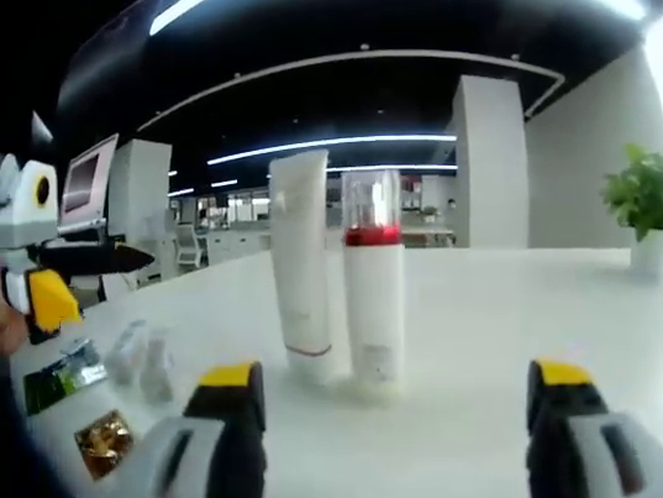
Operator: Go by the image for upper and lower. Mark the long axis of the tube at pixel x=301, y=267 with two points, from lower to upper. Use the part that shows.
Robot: x=314, y=383 and x=301, y=151
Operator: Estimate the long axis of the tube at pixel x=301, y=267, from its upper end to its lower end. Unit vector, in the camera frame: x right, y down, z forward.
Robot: (0.03, 0.99, 0.10)
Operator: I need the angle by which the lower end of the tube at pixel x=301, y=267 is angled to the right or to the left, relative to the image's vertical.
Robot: 3 deg right
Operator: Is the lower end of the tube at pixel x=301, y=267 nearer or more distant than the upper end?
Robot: More distant
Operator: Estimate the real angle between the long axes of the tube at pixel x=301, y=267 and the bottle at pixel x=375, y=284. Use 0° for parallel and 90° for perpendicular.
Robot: 4 deg
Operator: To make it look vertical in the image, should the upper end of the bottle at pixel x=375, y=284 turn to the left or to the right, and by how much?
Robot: Turn it 3 deg right
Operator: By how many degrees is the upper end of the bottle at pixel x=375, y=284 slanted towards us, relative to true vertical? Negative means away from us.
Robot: -4
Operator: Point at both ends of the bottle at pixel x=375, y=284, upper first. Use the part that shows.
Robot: x=371, y=170 and x=381, y=397
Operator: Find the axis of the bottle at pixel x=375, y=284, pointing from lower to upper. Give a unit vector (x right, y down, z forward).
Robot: (-0.05, -1.00, -0.04)
